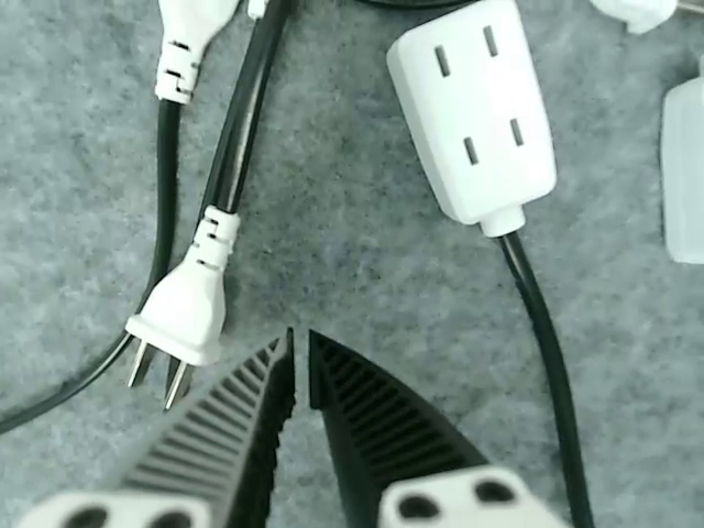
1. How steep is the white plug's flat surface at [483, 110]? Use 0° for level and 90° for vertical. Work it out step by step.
Normal (right, down, forward): [-0.02, 0.20, -0.98]
Up: [0.04, 0.14, -0.99]
Result: 5 degrees
